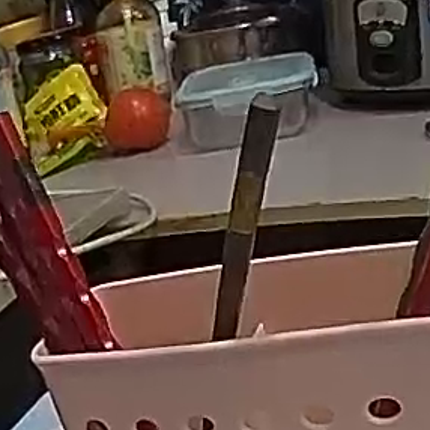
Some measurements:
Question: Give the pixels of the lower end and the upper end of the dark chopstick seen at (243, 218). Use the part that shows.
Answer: (223, 341) and (268, 96)

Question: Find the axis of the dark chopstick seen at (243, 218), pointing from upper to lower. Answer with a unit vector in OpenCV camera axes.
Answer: [-0.10, 0.76, 0.64]

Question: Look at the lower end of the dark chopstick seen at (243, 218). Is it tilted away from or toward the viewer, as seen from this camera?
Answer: away

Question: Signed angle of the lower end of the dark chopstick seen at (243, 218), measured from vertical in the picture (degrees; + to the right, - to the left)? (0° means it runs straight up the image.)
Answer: -11

